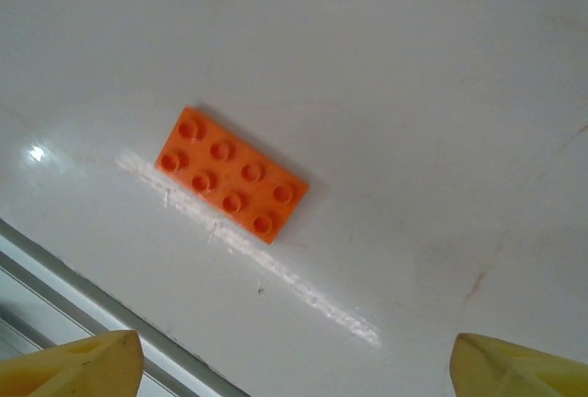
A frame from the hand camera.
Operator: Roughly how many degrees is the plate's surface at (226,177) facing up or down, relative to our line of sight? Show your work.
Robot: Normal (right, down, forward): (-0.13, 0.11, -0.99)
Result: Down by 3°.
